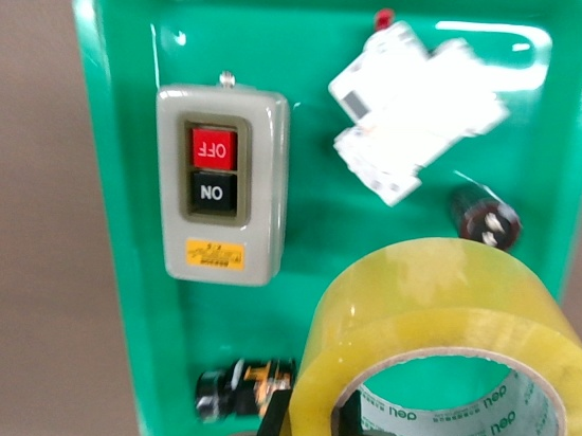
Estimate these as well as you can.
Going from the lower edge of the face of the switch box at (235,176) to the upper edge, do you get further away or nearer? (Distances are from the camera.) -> nearer
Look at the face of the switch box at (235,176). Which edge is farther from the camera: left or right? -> left
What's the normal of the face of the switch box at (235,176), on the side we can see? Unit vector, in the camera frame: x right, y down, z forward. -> [-0.10, 0.24, -0.97]
